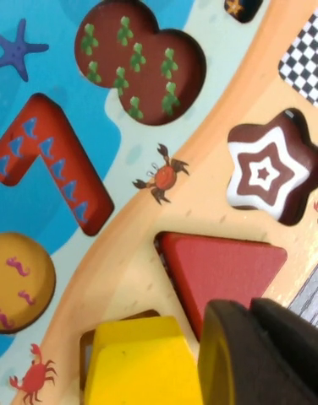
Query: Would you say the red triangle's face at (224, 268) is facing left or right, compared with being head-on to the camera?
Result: right
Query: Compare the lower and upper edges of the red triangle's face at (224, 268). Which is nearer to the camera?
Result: upper
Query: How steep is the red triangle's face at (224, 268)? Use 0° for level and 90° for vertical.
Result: 4°
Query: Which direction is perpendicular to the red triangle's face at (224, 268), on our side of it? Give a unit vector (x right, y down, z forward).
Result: [0.35, 0.07, -0.93]
